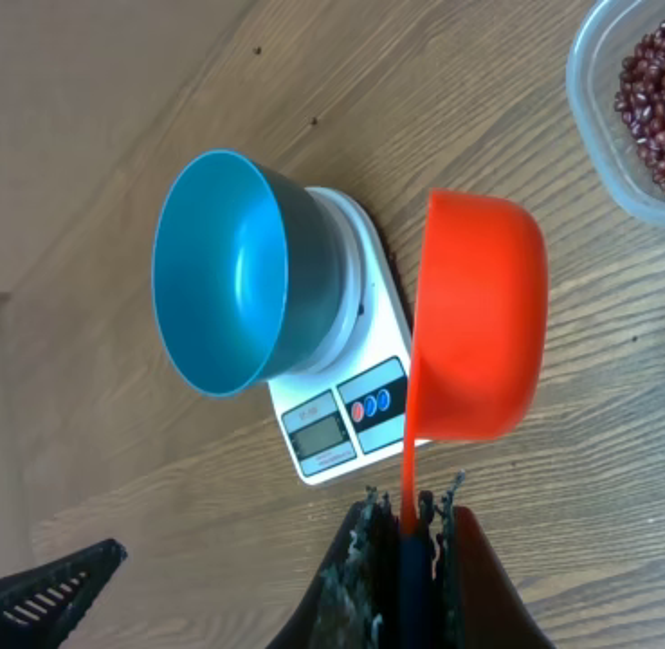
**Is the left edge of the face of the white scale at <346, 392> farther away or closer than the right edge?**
Farther away

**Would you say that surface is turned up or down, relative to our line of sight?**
Down

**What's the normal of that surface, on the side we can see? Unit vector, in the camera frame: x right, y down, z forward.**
(-0.70, 0.10, -0.70)

